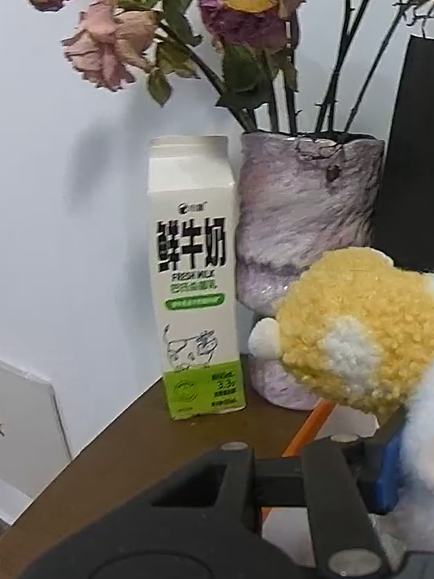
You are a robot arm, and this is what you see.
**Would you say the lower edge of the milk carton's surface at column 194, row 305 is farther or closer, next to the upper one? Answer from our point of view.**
Farther.

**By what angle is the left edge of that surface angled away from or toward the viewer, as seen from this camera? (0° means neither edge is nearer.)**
6° toward the viewer.

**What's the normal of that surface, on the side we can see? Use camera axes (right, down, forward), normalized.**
x=0.14, y=0.30, z=-0.94

